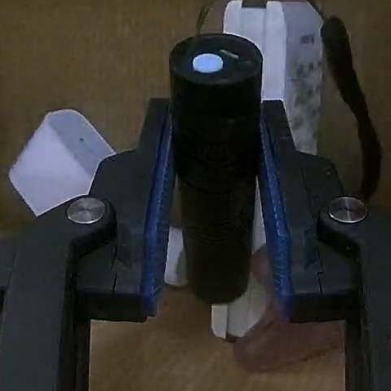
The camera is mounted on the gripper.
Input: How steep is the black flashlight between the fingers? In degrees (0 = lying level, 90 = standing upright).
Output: 46°
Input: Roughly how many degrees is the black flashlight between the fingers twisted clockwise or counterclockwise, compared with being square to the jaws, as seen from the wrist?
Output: 1° CCW
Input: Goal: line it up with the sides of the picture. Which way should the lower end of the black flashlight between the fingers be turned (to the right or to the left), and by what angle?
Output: turn it 2° left
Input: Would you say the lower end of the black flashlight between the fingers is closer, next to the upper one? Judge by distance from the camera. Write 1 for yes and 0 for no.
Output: 0
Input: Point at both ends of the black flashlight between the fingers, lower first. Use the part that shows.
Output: (221, 305) and (214, 34)
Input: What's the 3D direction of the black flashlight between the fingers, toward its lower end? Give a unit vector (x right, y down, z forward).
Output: (0.05, 0.66, 0.75)
